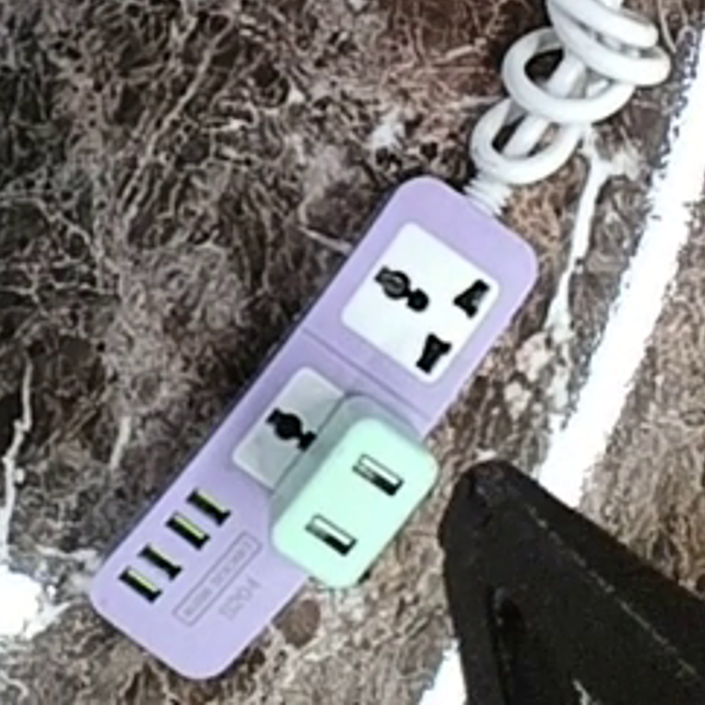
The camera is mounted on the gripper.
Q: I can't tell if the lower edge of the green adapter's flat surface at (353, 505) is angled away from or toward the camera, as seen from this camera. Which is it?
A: Away from the camera
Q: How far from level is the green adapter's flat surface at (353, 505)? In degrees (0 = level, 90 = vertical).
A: 2°
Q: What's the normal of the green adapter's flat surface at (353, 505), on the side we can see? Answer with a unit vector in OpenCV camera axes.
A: x=0.08, y=0.08, z=-0.99
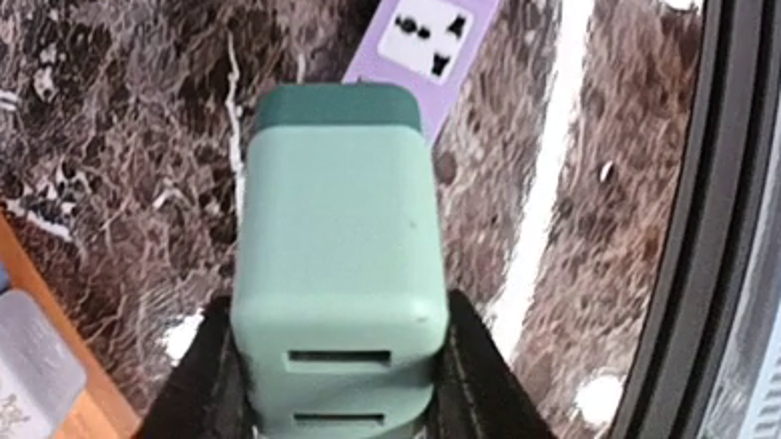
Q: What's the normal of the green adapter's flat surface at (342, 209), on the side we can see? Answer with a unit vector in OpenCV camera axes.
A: x=0.05, y=-0.63, z=-0.78
